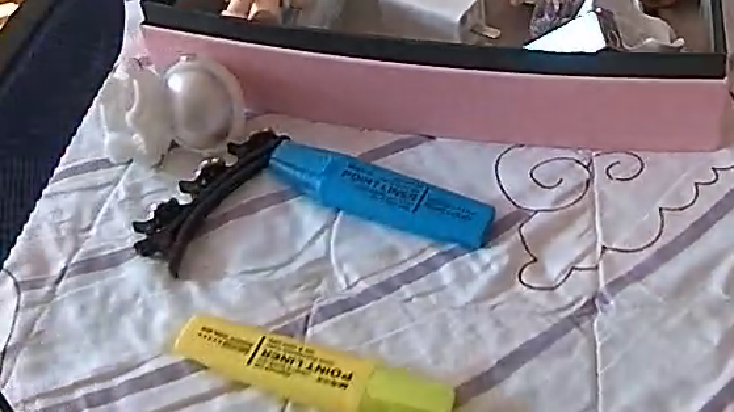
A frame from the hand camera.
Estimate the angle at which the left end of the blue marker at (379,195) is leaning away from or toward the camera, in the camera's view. 19 degrees away from the camera.
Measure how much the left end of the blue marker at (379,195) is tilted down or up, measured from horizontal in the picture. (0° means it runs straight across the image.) 19 degrees up.
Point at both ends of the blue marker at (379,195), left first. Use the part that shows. (271,155) and (489,229)
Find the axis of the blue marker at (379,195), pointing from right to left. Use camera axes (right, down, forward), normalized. [-0.89, -0.32, 0.32]
